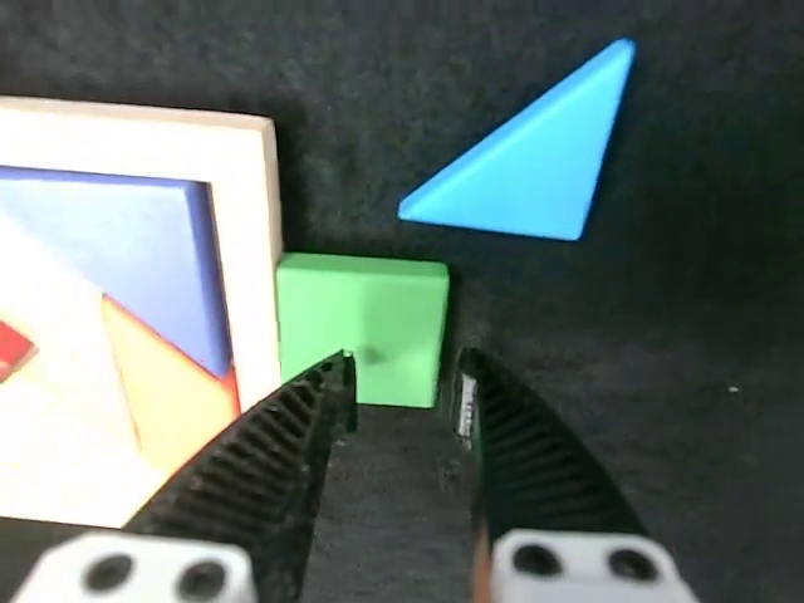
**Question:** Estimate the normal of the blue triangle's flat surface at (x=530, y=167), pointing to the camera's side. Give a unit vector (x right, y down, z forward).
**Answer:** x=-0.11, y=0.52, z=-0.85

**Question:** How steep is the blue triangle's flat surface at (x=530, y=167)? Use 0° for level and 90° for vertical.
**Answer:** 4 deg

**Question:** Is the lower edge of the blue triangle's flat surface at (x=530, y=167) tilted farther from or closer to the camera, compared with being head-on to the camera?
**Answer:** Farther

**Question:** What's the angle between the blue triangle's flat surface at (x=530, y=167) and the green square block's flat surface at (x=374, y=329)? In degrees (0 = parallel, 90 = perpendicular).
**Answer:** 4 deg

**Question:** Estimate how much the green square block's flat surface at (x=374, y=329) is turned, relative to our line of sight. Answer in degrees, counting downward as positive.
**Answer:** 37

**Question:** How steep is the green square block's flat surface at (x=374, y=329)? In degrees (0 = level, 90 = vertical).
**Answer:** 0 deg

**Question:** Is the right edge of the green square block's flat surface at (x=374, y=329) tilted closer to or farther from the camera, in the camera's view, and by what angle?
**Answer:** 7 deg closer

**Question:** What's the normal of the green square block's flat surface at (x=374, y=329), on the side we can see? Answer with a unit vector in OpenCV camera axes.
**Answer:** x=-0.06, y=0.56, z=-0.83

